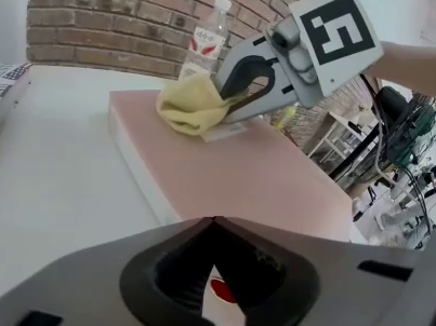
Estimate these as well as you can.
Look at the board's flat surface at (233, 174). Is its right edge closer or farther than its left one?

farther

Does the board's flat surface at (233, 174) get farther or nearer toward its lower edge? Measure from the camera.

nearer

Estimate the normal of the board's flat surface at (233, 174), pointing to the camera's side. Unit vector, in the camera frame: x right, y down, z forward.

[0.39, -0.62, -0.68]

